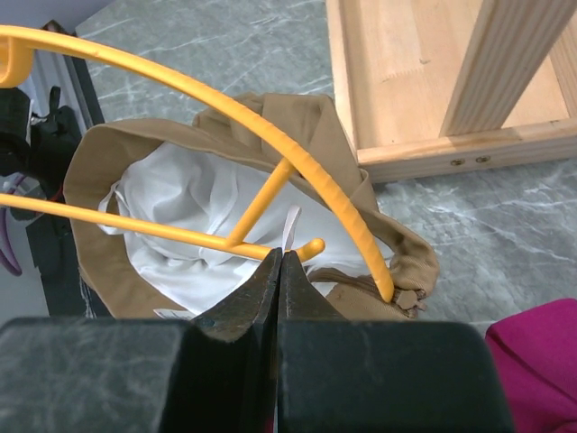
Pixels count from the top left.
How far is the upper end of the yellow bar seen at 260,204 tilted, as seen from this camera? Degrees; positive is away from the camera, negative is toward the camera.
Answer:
-41
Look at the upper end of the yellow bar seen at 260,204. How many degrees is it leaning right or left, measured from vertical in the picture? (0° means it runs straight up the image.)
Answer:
right by 37°
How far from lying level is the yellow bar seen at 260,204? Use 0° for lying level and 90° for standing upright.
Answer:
36°
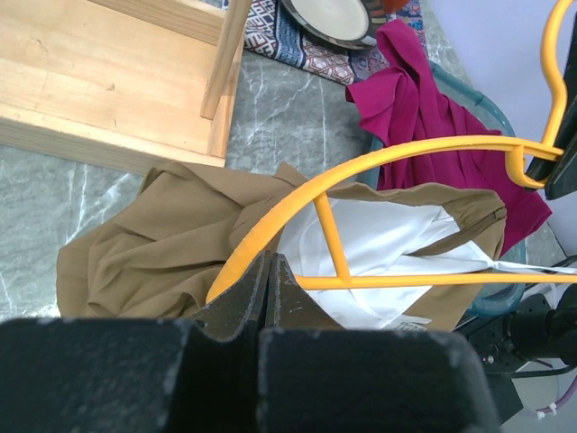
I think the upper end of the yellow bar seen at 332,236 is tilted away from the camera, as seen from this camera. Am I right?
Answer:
no
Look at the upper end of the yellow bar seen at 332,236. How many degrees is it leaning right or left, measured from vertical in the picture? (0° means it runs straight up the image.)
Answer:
left by 18°
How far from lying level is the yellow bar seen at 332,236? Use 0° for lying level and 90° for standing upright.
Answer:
33°
